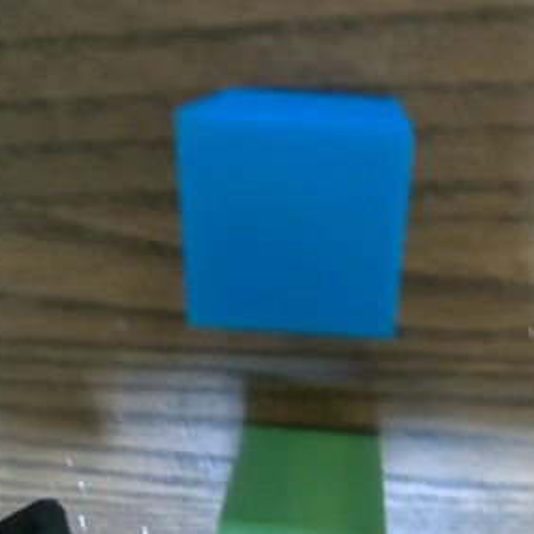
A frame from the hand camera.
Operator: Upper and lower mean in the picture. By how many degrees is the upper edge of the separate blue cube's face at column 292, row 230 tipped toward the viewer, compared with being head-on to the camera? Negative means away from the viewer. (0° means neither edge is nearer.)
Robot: 14
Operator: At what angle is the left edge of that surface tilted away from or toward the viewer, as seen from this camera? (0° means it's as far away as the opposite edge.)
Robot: 6° away from the viewer.
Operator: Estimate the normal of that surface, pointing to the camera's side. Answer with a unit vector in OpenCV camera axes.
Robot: (-0.13, 0.30, -0.94)
